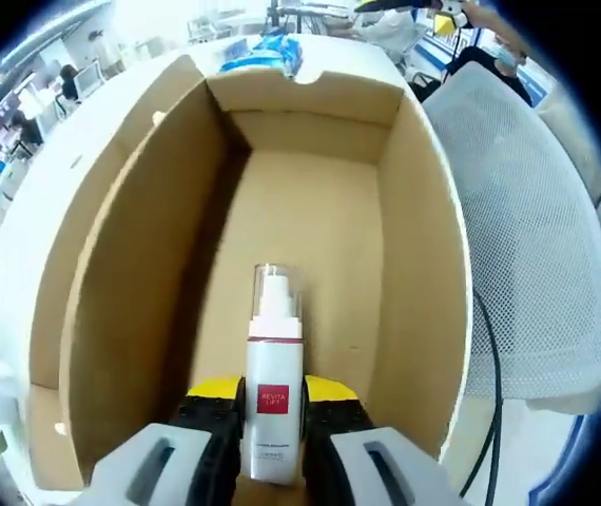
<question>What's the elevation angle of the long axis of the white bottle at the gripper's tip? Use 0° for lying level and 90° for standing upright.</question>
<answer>9 deg</answer>
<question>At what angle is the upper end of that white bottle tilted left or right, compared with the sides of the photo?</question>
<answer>Right by 1 deg</answer>
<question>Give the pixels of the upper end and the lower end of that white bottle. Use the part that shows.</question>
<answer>(274, 264) and (272, 484)</answer>
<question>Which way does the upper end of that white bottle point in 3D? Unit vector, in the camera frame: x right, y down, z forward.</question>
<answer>[-0.05, -0.86, 0.51]</answer>
